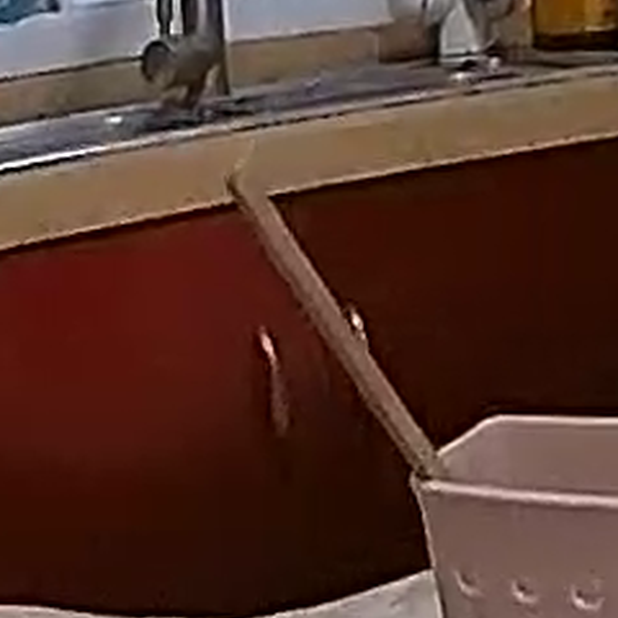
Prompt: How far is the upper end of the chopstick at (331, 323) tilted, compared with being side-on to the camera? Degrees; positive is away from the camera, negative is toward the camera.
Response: -12

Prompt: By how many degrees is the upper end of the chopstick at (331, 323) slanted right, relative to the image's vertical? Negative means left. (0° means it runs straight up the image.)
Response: -33

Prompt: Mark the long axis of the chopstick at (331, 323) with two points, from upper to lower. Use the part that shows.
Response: (234, 168) and (435, 476)

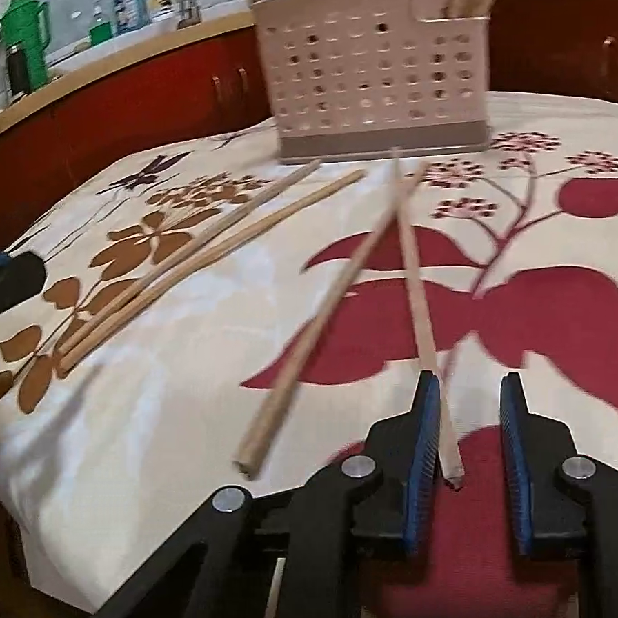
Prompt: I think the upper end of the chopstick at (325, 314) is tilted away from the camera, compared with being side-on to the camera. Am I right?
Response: yep

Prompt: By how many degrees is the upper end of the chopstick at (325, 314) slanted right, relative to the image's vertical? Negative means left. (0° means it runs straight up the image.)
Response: 31

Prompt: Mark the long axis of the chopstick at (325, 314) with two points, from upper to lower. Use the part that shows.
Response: (425, 160) and (239, 472)

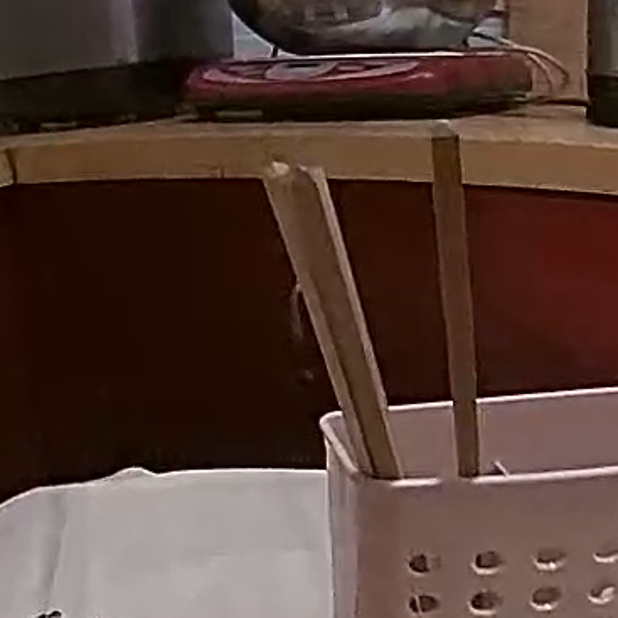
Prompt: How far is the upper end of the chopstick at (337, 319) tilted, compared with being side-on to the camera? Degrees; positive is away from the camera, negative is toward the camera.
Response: -38

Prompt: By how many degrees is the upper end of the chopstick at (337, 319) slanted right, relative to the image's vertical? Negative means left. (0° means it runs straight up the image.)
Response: -16

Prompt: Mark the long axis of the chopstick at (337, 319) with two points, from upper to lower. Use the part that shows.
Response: (290, 157) and (383, 482)

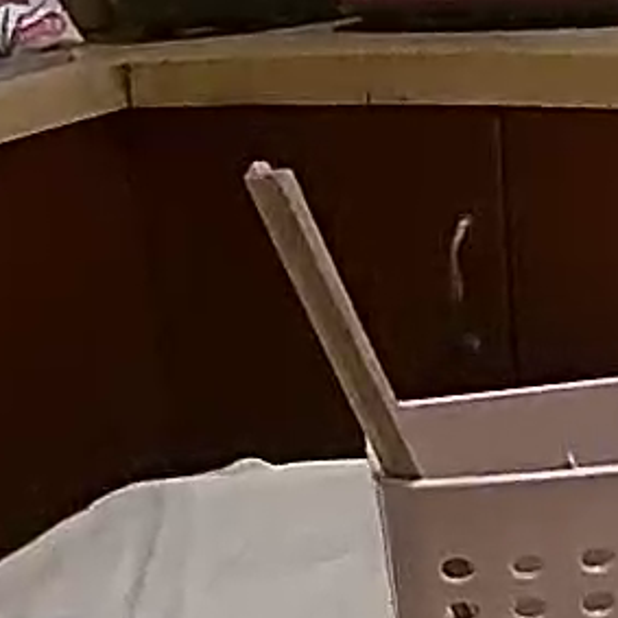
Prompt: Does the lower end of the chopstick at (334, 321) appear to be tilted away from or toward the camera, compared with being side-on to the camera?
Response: away from the camera

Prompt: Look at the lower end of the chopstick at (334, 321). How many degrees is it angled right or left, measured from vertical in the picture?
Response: 25° right

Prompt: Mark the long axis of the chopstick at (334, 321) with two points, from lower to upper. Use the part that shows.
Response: (409, 482) and (262, 160)

